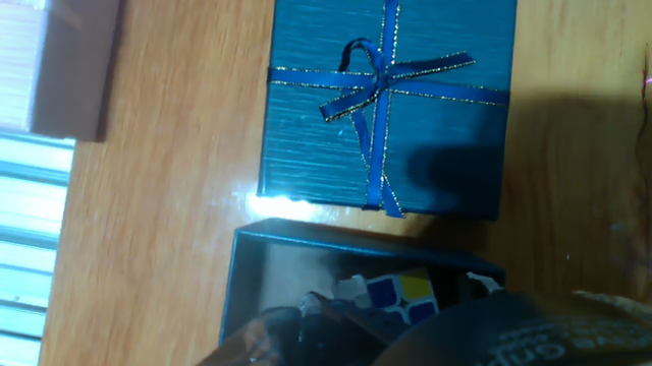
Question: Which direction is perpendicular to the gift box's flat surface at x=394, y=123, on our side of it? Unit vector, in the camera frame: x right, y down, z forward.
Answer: [-0.02, -0.01, -1.00]

